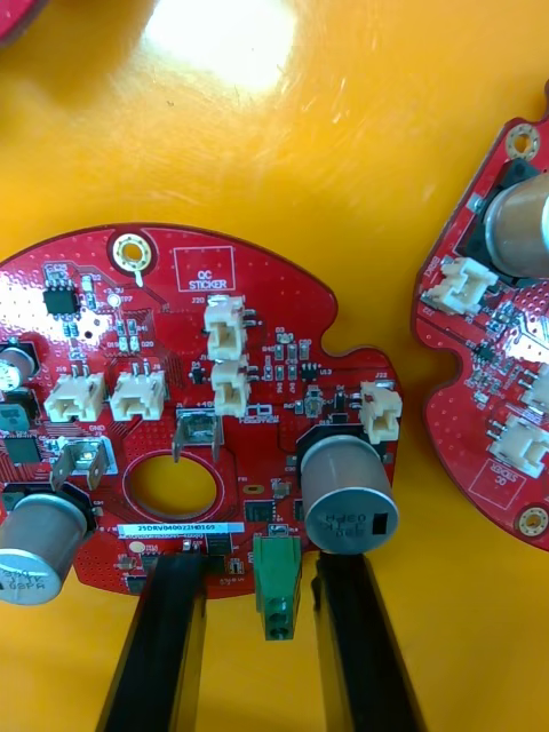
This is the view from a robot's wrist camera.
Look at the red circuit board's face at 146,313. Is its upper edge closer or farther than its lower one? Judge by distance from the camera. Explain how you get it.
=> Normal (right, down, forward): (0.02, 0.49, -0.87)
Result: closer
